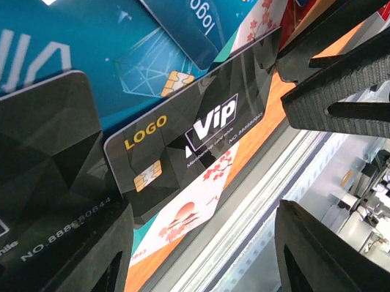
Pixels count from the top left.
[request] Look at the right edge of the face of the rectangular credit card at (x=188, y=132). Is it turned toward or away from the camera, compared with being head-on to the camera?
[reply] away from the camera
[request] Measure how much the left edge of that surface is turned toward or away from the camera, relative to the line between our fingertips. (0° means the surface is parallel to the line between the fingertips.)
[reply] 46 degrees toward the camera
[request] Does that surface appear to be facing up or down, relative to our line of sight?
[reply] down
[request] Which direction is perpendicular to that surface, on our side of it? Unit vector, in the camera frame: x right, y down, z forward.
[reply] (0.70, 0.55, -0.46)
